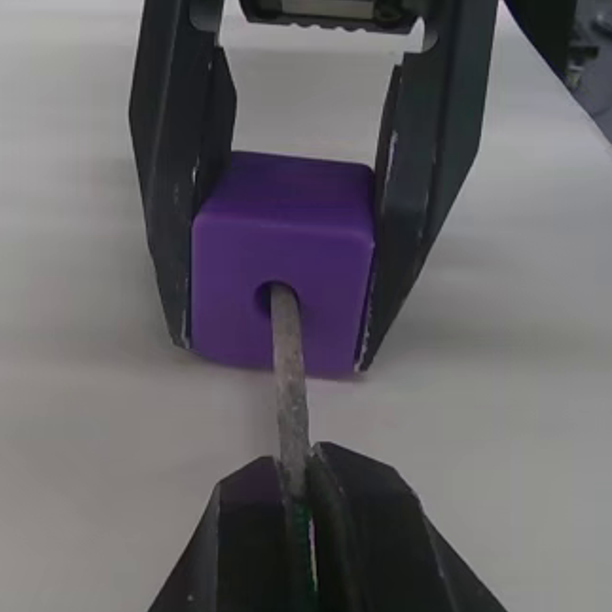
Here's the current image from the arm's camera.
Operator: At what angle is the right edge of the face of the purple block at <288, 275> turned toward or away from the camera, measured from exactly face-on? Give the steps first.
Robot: Normal (right, down, forward): (-0.07, 0.46, -0.89)
Result: 6° toward.
